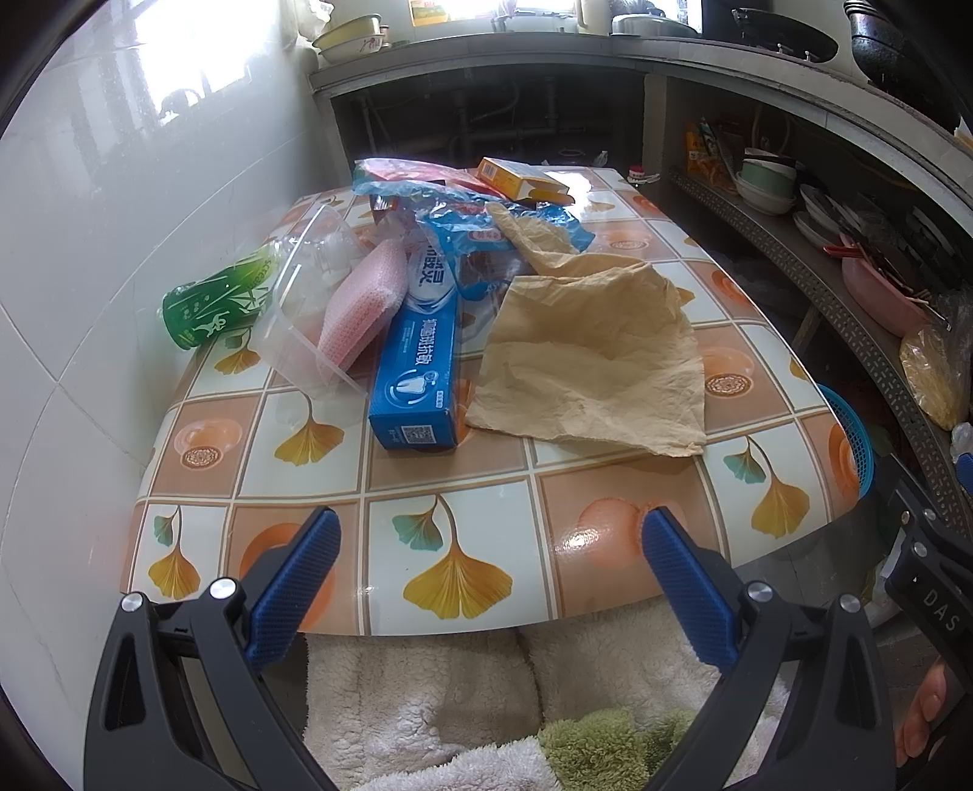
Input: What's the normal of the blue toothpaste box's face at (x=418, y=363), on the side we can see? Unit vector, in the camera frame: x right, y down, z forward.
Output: x=-0.10, y=-0.64, z=-0.76
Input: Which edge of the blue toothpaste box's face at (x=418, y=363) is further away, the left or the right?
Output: The left edge.
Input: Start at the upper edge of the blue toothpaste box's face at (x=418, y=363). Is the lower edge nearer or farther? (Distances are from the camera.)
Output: Nearer.
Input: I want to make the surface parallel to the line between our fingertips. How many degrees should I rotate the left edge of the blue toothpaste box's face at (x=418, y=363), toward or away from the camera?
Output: Turn it toward the camera by 7 degrees.
